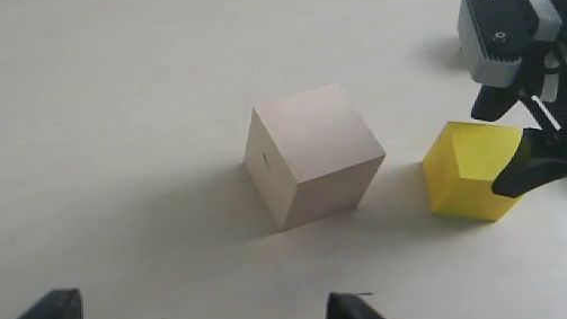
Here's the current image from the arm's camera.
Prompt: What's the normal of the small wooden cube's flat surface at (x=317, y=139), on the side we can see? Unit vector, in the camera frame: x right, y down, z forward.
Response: [0.17, -0.58, -0.80]

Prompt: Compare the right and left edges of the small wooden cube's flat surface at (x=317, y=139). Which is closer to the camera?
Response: left

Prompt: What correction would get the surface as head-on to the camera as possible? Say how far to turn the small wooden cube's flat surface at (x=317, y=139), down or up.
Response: turn it 38° down

